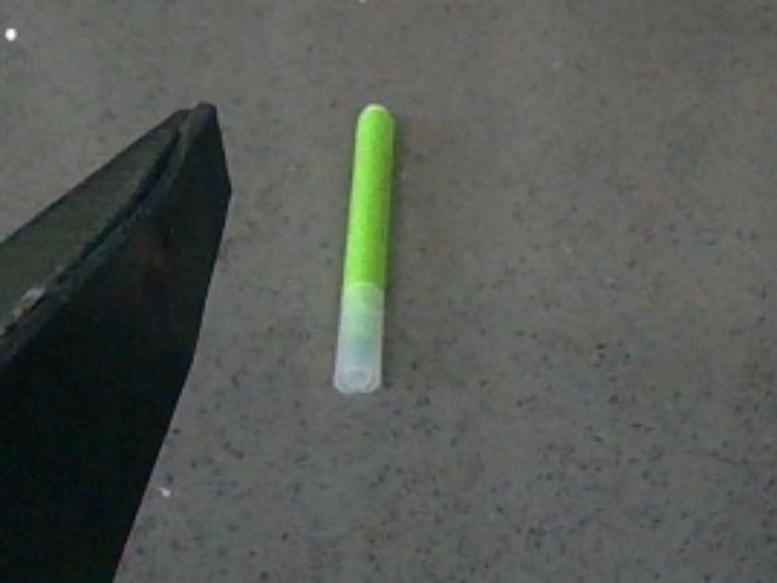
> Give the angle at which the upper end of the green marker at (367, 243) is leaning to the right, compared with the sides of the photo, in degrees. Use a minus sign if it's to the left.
4
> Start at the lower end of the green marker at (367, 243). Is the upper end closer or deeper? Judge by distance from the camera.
deeper
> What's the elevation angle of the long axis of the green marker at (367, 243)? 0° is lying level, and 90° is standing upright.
2 degrees
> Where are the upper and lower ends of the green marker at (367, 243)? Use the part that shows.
(376, 105) and (358, 391)
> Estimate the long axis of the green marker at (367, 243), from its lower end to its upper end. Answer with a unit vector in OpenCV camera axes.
x=0.02, y=-0.78, z=0.63
